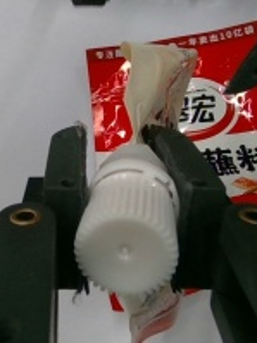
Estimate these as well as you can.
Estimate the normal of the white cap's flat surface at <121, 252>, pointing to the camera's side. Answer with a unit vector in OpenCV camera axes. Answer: [0.05, 0.31, -0.95]
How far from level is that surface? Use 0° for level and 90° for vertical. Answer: 43 degrees.
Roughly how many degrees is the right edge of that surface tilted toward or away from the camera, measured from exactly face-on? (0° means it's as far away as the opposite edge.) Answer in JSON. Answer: {"direction": "away", "degrees": 2}
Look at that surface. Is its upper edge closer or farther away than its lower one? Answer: Closer.
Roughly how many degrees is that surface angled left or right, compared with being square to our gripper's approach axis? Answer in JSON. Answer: {"direction": "left", "degrees": 5}
